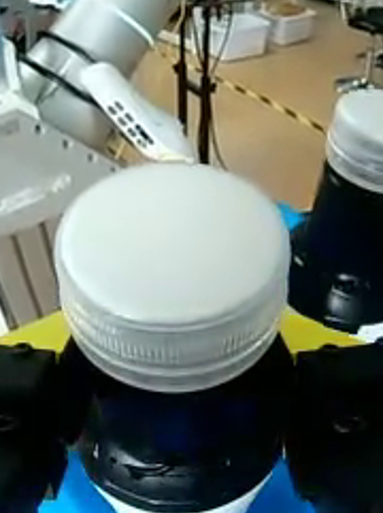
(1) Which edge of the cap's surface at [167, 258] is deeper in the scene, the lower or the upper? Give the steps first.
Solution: Normal (right, down, forward): [0.01, -0.59, -0.81]
Result: Upper
